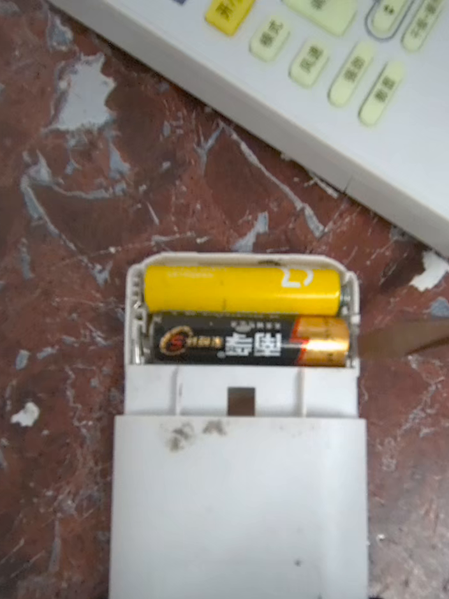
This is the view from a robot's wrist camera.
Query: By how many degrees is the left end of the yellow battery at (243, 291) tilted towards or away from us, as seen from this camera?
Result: 0 degrees.
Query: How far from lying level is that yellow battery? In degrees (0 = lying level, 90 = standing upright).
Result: 3 degrees.
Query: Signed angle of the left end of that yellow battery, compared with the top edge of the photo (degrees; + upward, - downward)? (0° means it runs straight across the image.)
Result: 0
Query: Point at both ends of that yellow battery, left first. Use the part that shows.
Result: (144, 290) and (341, 291)
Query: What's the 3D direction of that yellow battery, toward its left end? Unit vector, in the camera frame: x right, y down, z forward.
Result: (-1.00, 0.00, 0.05)
